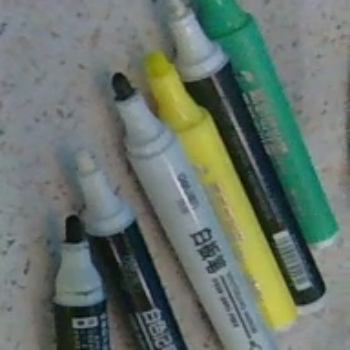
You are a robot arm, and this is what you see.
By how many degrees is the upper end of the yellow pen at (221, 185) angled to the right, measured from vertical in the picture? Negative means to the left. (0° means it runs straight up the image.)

-27

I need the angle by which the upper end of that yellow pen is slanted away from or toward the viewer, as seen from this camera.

toward the viewer by 37°

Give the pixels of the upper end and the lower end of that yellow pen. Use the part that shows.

(153, 51) and (291, 327)

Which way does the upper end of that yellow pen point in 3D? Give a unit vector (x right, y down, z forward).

(-0.36, -0.74, -0.56)

